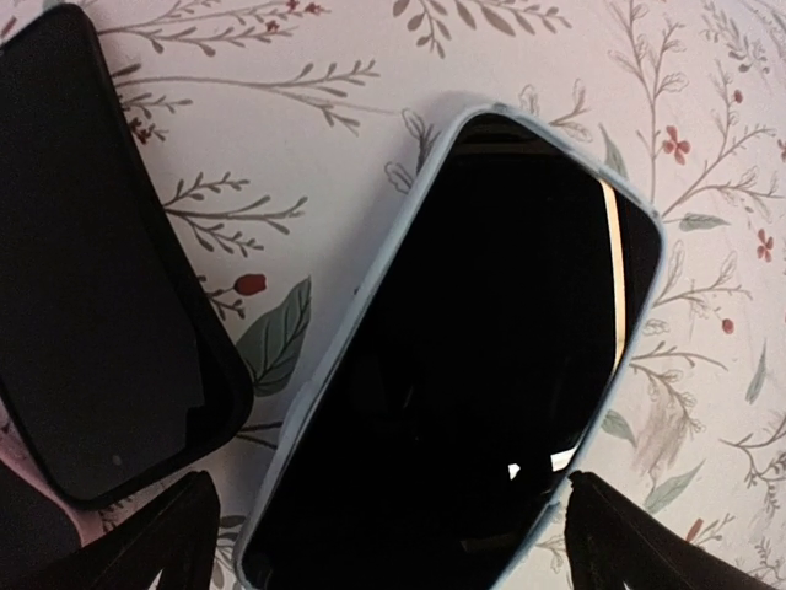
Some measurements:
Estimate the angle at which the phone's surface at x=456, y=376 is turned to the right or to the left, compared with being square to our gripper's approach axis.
7 deg to the right.

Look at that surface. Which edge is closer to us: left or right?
The left edge.

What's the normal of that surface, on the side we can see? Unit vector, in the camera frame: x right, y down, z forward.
[0.11, 0.02, -0.99]

